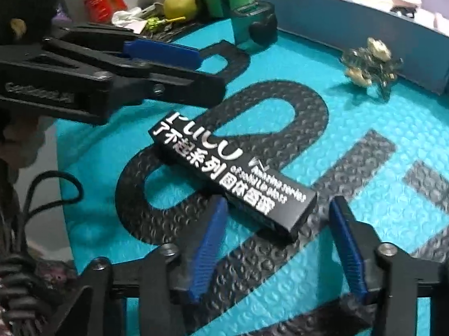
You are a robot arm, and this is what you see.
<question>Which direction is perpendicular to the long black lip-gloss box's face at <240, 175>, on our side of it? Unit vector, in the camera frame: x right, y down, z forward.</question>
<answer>(-0.24, -0.53, -0.81)</answer>
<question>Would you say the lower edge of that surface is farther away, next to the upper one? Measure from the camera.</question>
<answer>no</answer>
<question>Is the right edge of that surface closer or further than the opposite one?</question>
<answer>closer</answer>
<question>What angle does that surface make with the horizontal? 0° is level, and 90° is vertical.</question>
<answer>1 degree</answer>
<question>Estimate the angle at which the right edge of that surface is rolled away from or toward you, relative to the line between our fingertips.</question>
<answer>4 degrees toward</answer>
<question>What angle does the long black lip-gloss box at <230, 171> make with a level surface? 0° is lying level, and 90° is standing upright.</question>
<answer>0 degrees</answer>
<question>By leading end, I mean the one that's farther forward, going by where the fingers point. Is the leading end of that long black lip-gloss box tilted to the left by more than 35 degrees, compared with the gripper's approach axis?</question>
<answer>yes</answer>
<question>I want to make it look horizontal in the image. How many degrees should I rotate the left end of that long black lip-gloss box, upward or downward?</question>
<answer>turn it 33 degrees down</answer>
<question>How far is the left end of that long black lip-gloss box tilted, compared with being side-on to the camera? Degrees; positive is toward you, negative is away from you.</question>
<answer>-34</answer>
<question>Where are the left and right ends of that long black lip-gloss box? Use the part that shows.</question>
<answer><156, 119> and <307, 219></answer>
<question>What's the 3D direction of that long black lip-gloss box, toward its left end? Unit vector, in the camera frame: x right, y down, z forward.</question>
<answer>(-0.72, -0.47, 0.52)</answer>
